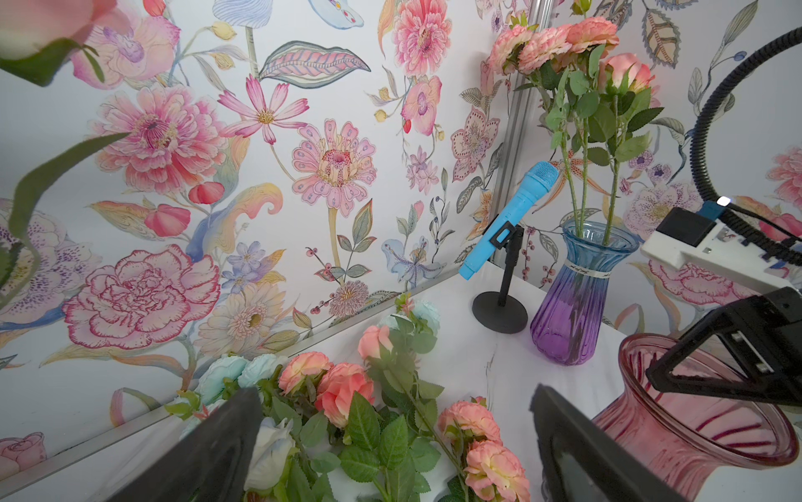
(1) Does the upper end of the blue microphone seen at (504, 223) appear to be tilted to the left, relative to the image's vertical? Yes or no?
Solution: no
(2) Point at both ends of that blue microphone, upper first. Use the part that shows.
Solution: (552, 164) and (461, 275)
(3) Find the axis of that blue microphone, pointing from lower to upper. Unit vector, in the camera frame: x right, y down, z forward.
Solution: [0.60, -0.76, -0.23]
